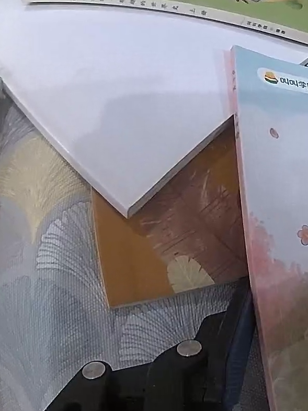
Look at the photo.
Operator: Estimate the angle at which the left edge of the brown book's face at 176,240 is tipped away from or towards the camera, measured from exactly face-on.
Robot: 3 degrees towards the camera
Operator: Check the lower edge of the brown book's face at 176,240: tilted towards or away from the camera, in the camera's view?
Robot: towards the camera
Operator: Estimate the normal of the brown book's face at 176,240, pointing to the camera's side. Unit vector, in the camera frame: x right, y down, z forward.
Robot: [-0.01, -0.42, -0.91]
